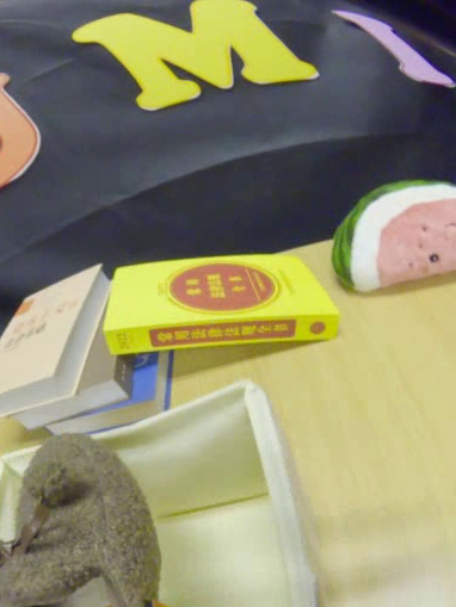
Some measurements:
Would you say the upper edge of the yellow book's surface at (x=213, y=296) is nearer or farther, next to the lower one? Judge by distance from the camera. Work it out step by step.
Normal (right, down, forward): (0.00, -0.83, -0.56)
Result: Farther.

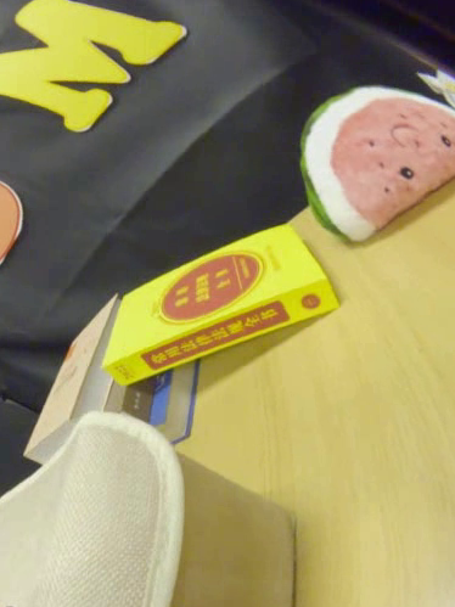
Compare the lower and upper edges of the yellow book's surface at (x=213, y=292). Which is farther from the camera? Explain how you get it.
Normal (right, down, forward): (-0.46, -0.72, -0.51)
Result: Upper.

